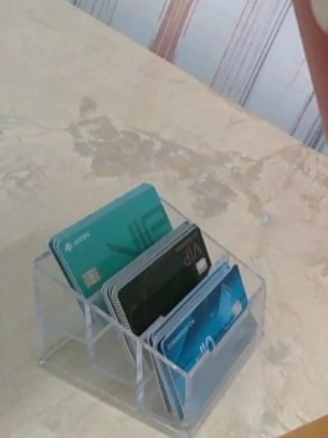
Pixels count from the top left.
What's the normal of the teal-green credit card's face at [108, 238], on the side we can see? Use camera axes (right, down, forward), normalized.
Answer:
[0.77, -0.17, -0.62]
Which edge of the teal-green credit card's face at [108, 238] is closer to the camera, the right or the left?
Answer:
Left
